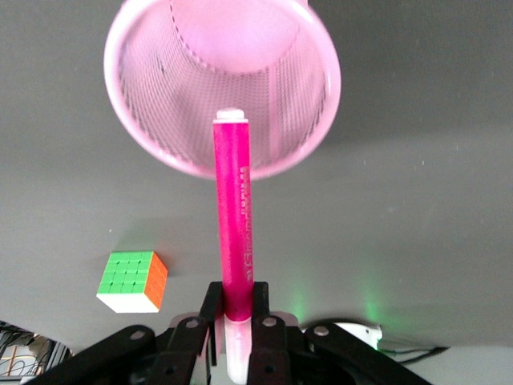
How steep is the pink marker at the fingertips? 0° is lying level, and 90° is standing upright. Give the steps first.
Ends: upper column 230, row 108; lower column 241, row 383
Axis, lower to upper (right, down, forward): [-0.01, -0.96, -0.28]
Up: [-0.02, 0.76, -0.65]
Result: 33 degrees.
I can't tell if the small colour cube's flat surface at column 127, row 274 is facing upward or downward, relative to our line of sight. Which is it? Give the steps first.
Normal (right, down, forward): [-0.09, -0.64, -0.76]
Result: Up.
